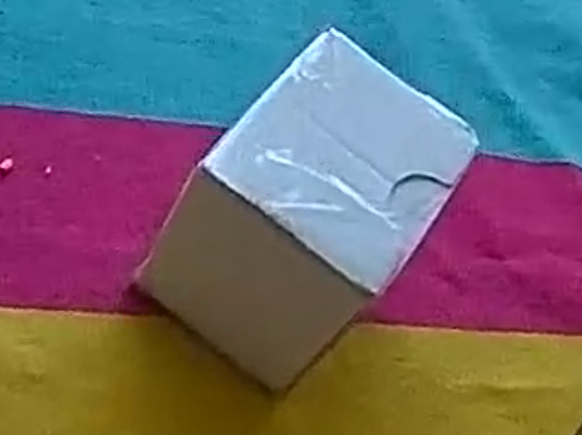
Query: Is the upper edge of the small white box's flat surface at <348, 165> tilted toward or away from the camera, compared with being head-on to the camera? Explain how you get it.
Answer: Normal (right, down, forward): x=0.34, y=-0.48, z=-0.81
Result: away from the camera
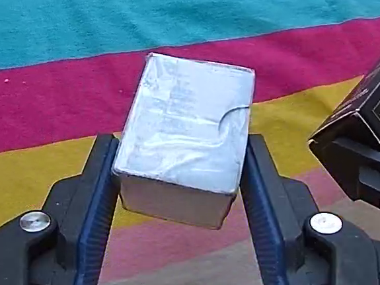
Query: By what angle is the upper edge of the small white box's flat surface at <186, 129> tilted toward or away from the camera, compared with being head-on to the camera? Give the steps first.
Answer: Normal (right, down, forward): x=0.13, y=-0.31, z=-0.94
Result: away from the camera by 20 deg
